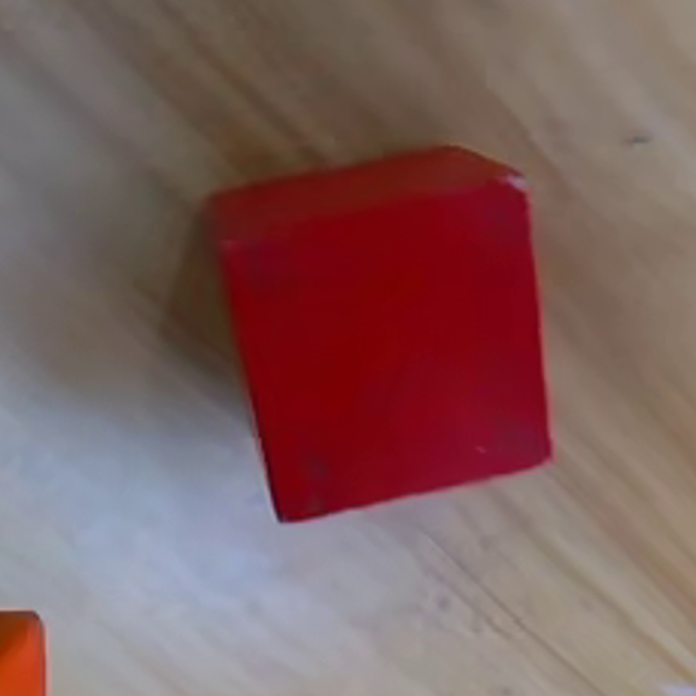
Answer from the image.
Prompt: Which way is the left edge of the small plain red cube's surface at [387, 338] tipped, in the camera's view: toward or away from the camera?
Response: Toward the camera.

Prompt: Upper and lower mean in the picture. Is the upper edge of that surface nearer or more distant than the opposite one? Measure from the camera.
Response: Nearer.

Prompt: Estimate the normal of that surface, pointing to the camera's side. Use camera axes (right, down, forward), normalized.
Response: (0.14, 0.25, -0.96)

